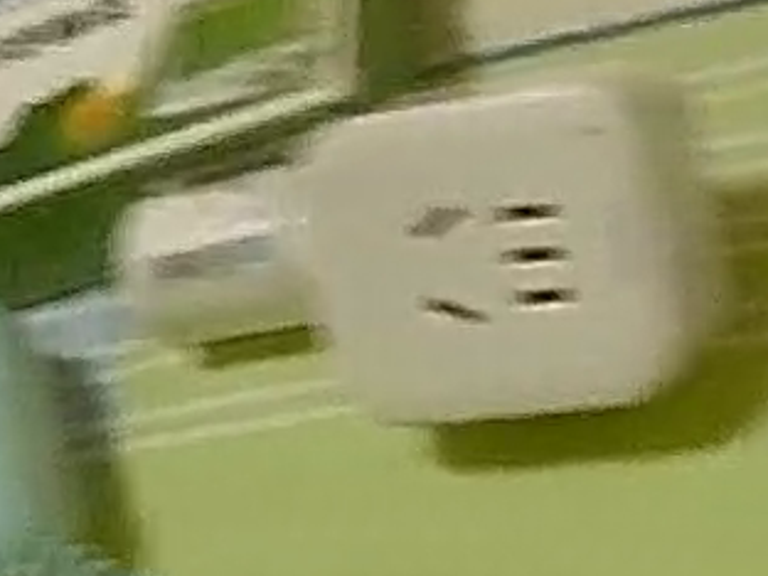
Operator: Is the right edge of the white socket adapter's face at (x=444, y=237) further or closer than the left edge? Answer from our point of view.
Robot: Closer
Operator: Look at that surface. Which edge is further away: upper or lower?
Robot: The lower edge
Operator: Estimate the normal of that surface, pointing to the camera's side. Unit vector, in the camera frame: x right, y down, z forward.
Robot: x=-0.43, y=0.19, z=-0.88
